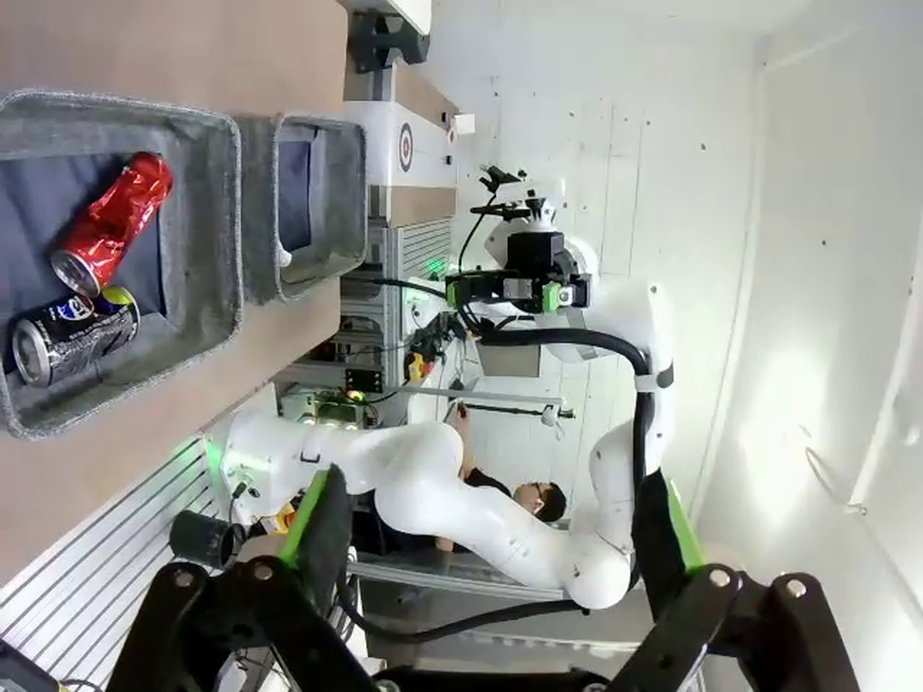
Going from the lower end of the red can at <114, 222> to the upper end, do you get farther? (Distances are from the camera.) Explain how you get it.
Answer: Ends: upper <164, 161>; lower <68, 286>
Axis, lower to upper (right, down, forward): x=0.18, y=-0.80, z=0.57
Result: yes
